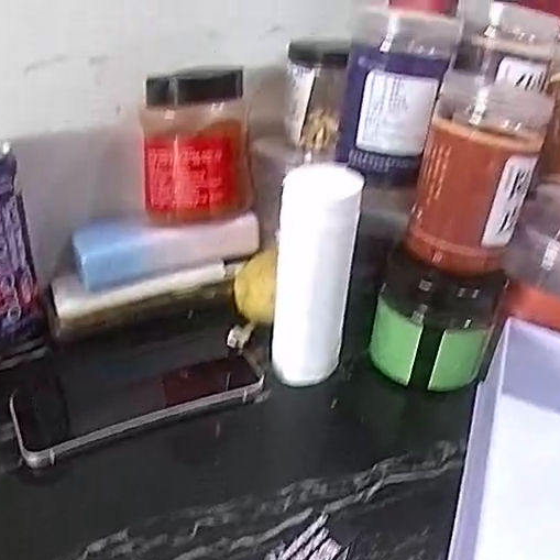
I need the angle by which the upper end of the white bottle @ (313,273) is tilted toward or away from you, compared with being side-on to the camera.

30 deg toward me

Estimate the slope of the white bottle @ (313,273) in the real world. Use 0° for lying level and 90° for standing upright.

89 deg

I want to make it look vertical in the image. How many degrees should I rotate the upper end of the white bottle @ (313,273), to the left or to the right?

turn it 6 deg to the left

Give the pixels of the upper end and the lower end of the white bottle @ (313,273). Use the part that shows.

(327,163) and (302,386)

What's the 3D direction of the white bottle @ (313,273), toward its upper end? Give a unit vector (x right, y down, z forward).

x=0.05, y=-0.87, z=-0.49

